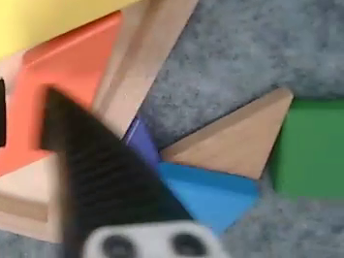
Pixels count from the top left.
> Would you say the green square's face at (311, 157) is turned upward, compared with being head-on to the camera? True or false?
false
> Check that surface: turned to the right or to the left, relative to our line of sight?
right
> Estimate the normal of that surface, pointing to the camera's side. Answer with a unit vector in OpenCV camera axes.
x=0.20, y=0.55, z=-0.81
